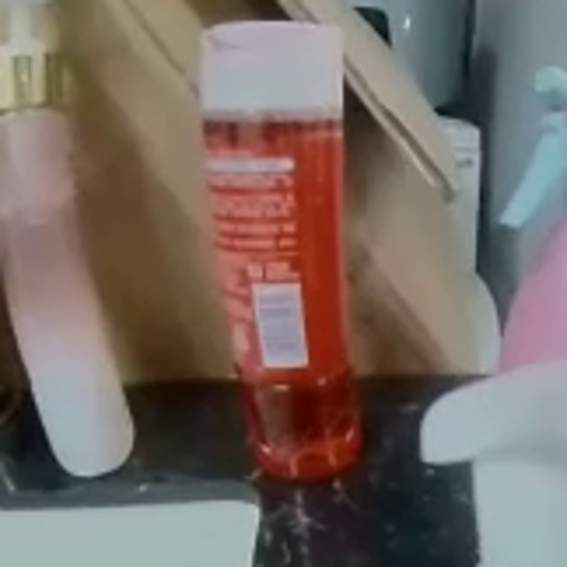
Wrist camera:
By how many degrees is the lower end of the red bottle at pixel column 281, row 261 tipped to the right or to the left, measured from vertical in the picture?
5° right
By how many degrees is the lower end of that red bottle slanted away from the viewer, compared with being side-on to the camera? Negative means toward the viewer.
20
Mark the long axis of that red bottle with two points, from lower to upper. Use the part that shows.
column 314, row 481 and column 272, row 22
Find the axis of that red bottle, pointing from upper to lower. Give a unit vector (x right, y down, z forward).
x=0.10, y=0.94, z=0.33
